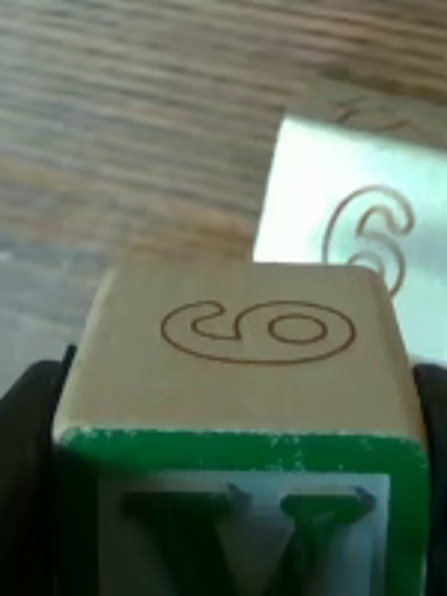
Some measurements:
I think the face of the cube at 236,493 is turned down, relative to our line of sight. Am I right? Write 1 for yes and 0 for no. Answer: 1
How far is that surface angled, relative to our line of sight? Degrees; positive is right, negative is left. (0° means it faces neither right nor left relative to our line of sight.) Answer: 1
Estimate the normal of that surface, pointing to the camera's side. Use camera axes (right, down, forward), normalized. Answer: [0.00, 0.44, -0.90]
